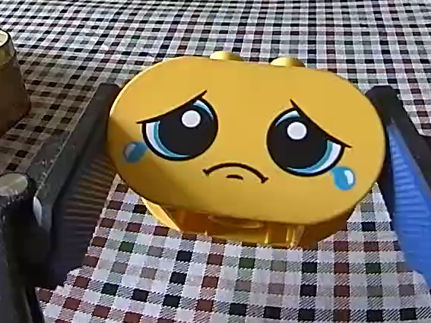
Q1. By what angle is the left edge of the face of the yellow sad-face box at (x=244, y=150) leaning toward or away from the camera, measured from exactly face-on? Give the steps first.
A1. Normal (right, down, forward): (-0.08, -0.33, -0.94)
Result: Away from the camera by 2°.

